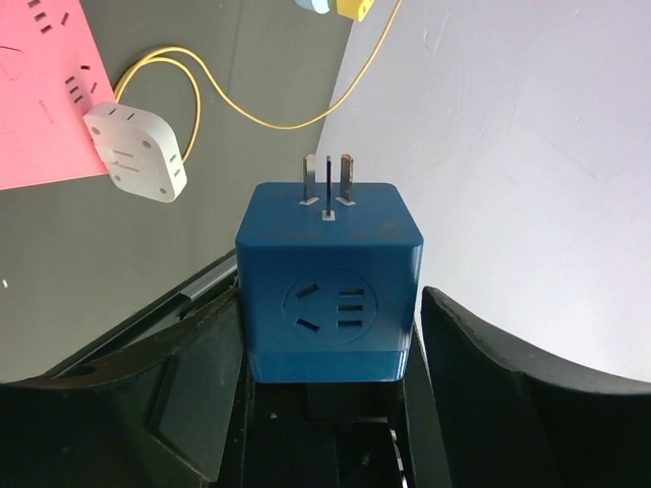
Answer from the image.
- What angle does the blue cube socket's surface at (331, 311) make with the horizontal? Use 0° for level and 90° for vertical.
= 66°
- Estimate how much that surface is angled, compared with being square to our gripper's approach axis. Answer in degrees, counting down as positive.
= -20
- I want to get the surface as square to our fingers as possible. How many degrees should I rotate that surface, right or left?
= turn it 2° left
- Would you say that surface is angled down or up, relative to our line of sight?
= down
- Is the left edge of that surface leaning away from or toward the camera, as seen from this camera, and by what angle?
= 2° toward
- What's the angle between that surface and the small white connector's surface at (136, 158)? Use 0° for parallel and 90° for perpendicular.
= 27°
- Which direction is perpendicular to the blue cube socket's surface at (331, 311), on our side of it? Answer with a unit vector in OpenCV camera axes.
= [0.01, 0.49, -0.87]
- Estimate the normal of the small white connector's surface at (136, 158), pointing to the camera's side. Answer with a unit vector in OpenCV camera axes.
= [-0.31, 0.73, -0.61]
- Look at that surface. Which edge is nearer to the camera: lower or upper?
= upper
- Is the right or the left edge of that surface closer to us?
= right
